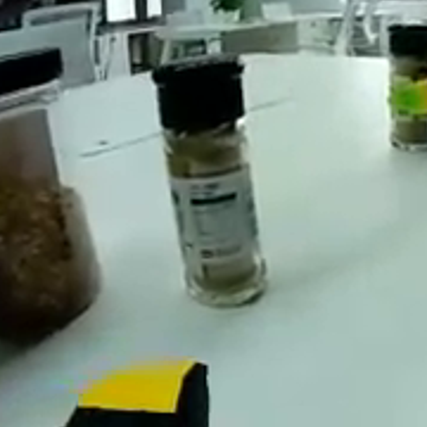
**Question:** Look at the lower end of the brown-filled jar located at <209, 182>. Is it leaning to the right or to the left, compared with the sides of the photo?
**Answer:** to the right

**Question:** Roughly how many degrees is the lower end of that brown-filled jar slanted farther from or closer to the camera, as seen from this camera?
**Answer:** farther from the camera by 19 degrees

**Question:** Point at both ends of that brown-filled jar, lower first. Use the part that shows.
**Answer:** <232, 306> and <195, 58>

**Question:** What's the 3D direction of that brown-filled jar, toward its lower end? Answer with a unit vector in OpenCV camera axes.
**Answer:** (0.15, 0.92, 0.36)

